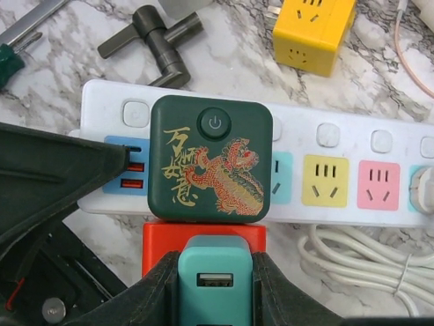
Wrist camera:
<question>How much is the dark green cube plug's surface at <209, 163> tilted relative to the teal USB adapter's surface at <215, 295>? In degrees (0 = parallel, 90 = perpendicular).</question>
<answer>7°.</answer>
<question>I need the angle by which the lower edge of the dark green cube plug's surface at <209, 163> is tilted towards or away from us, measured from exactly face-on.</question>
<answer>8° towards.</answer>
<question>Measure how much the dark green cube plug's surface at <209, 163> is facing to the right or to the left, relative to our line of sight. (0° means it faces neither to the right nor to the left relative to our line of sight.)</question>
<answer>3° right.</answer>
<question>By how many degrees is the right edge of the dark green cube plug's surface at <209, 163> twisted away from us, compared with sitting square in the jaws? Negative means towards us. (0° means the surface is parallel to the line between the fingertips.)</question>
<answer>7</answer>
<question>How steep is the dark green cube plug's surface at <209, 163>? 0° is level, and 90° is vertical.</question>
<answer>17°.</answer>
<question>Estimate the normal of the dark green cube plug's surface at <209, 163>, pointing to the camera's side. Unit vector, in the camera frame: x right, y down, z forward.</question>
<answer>x=0.07, y=-0.14, z=-0.99</answer>
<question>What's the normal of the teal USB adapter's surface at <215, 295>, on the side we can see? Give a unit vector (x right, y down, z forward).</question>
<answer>x=-0.04, y=-0.11, z=-0.99</answer>
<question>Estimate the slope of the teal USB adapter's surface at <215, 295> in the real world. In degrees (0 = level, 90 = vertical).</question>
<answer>11°.</answer>
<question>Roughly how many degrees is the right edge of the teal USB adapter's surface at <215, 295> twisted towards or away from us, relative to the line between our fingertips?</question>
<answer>0°.</answer>
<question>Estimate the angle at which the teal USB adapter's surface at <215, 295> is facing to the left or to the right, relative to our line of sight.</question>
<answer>3° left.</answer>
